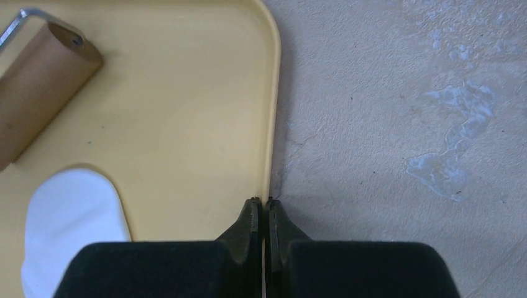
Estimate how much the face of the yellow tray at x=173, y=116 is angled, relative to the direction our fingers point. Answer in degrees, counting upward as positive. 42
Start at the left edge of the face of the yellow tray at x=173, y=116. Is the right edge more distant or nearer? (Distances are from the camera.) nearer
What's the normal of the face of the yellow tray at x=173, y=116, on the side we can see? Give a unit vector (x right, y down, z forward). (-0.20, 0.07, -0.98)
